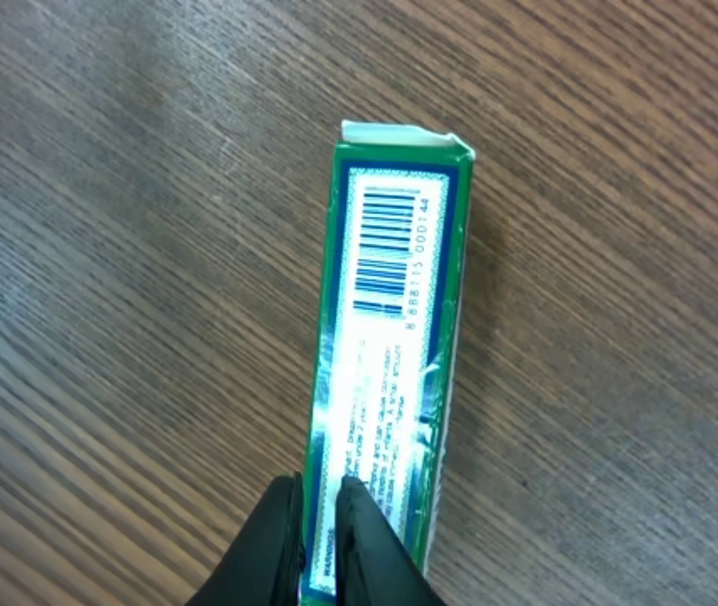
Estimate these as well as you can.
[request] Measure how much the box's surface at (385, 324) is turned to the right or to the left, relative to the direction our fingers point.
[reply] To the left by 6°
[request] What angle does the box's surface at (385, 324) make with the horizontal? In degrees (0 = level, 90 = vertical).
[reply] 4°
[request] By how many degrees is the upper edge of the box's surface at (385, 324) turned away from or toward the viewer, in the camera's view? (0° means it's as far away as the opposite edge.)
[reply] Toward the viewer by 5°
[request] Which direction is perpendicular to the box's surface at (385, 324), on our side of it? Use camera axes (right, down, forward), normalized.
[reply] [-0.03, 0.04, -1.00]
